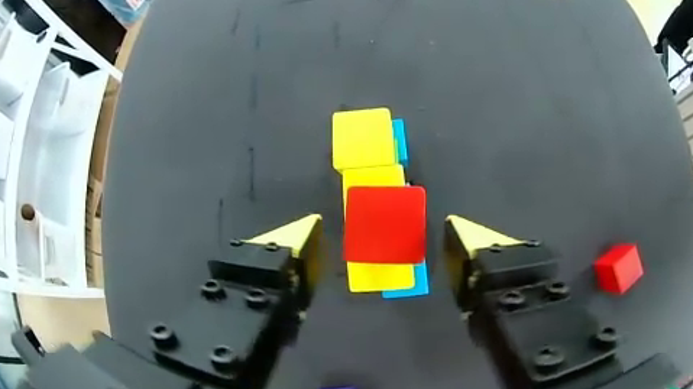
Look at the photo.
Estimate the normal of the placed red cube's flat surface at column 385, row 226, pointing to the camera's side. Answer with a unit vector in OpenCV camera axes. x=-0.19, y=-0.14, z=-0.97
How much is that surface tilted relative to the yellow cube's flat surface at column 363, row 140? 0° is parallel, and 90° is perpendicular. 1 degree
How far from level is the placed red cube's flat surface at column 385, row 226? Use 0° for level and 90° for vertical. 1 degree
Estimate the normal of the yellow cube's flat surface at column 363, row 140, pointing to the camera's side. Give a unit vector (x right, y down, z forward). x=-0.19, y=-0.11, z=-0.97
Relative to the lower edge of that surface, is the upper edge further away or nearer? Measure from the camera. further away
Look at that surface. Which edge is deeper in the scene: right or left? left
